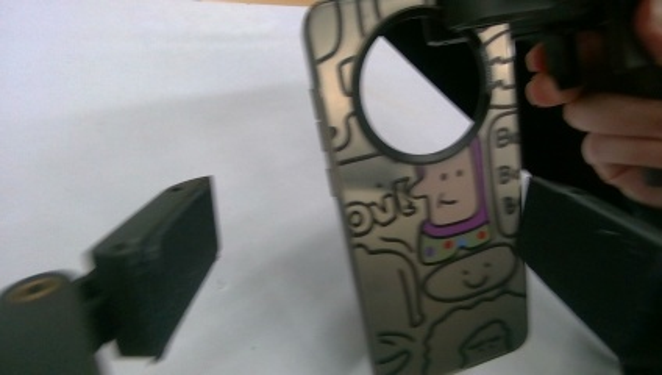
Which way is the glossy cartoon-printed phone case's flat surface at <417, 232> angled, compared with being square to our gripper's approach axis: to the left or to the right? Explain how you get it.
Normal (right, down, forward): (0.20, 0.18, -0.96)
Fingers: (0.00, -0.30, 0.95)
Result: to the right
